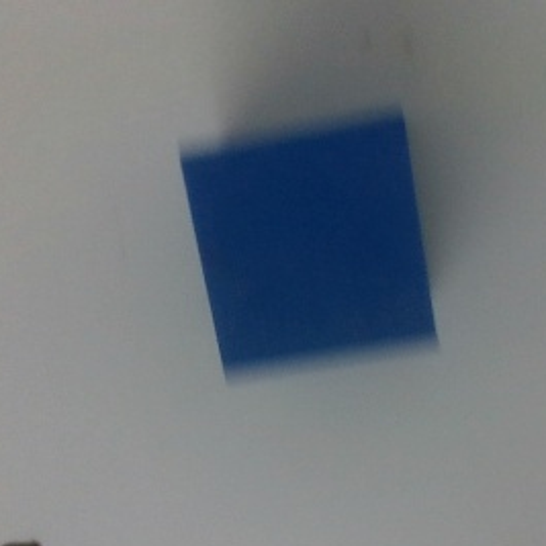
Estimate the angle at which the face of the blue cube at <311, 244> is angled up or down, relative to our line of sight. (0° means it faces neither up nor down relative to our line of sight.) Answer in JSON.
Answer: {"direction": "down", "degrees": 6}
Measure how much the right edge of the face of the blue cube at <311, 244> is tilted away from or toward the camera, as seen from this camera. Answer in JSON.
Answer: {"direction": "toward", "degrees": 3}
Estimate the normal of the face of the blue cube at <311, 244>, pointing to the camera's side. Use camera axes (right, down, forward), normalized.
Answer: [-0.10, 0.13, -0.99]
